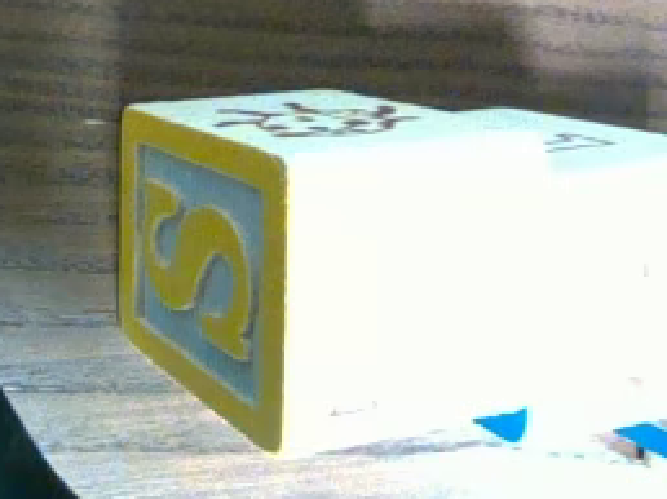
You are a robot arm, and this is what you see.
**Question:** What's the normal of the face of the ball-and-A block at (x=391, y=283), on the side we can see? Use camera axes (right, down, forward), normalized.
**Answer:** x=0.66, y=0.23, z=-0.72

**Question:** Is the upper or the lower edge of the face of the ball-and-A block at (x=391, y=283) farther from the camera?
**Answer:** the lower edge

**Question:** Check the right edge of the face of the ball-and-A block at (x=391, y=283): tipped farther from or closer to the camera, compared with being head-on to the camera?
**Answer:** farther from the camera

